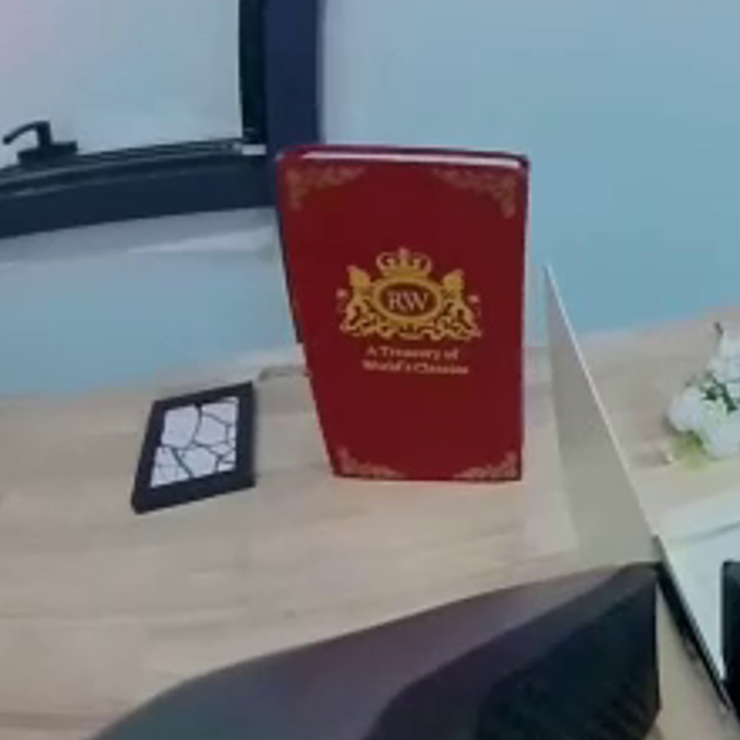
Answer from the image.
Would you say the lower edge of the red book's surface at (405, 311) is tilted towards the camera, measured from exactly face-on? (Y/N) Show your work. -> Normal (right, down, forward): [-0.29, 0.53, -0.80]
Result: N
